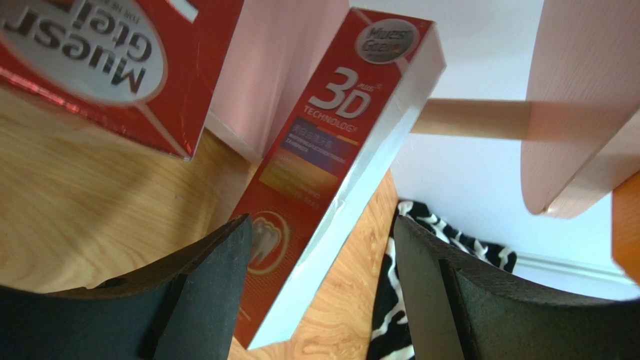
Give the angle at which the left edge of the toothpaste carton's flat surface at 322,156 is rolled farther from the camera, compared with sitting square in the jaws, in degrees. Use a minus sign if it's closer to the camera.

23

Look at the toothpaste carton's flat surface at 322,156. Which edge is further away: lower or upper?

The upper edge

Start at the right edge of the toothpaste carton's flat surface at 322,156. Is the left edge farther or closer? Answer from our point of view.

Farther

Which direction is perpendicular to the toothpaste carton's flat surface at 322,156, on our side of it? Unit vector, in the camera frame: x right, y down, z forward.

x=-0.40, y=-0.22, z=-0.89

